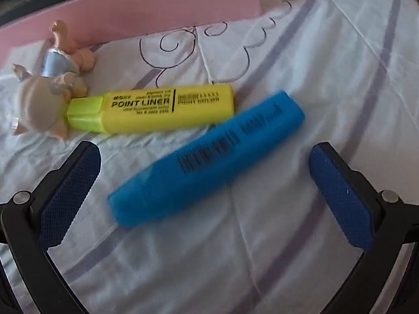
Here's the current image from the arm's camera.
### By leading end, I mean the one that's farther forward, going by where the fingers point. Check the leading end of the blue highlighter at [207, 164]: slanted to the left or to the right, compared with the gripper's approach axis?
to the right

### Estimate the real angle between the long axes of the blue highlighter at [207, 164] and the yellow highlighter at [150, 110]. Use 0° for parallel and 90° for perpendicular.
29 deg

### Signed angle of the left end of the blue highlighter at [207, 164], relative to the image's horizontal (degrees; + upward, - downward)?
-32

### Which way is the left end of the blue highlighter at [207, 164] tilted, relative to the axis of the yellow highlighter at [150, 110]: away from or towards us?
towards us

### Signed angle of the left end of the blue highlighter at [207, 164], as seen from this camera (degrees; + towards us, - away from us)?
2

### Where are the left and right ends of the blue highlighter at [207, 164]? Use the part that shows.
[114, 215] and [296, 103]

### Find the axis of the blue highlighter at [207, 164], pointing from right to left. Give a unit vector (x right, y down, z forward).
(-0.84, 0.54, -0.05)

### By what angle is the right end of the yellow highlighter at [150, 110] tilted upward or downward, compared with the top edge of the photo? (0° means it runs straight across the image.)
6 deg upward

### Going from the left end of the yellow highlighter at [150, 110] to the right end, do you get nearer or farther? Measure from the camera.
nearer

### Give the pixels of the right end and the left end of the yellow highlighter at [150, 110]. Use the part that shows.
[234, 100] and [66, 117]

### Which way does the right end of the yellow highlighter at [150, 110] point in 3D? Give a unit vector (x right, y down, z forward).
(0.99, -0.09, -0.13)

